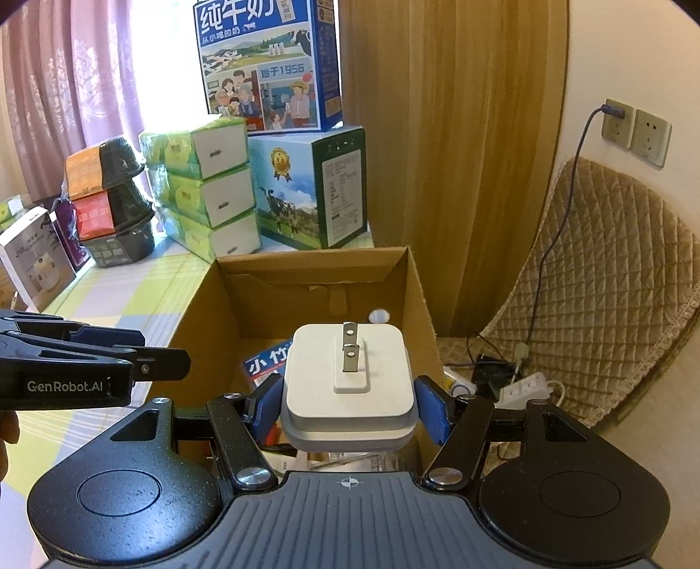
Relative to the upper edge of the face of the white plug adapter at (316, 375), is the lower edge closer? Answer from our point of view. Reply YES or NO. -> YES
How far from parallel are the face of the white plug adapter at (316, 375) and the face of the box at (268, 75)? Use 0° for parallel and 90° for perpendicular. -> 88°
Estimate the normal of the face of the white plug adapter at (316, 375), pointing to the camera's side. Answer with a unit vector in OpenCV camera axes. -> (0.03, -0.79, -0.62)
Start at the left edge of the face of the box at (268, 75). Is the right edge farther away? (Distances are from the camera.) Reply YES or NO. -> NO
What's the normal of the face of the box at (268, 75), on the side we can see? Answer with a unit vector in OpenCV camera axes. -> (-0.29, 0.61, -0.74)
